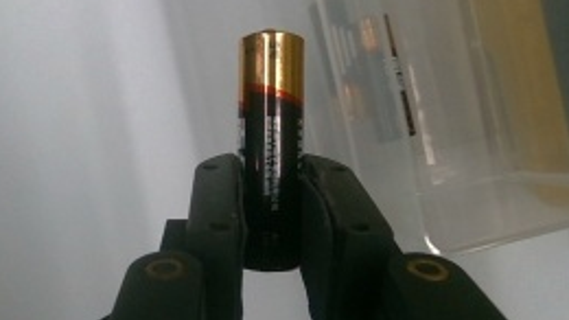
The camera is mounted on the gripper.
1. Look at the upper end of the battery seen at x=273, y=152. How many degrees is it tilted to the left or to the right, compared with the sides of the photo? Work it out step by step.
Ends: upper x=273, y=29; lower x=272, y=270
Result: 0°
